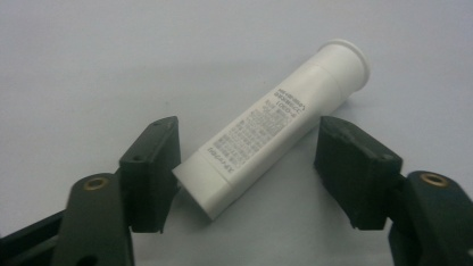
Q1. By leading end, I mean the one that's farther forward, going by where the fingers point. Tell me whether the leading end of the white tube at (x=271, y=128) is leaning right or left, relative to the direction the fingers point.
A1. Right.

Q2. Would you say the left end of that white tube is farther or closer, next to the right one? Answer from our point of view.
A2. Closer.

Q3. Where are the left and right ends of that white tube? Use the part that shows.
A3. (x=193, y=197) and (x=359, y=50)

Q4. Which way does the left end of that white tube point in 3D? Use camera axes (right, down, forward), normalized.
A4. [-0.73, 0.62, -0.28]

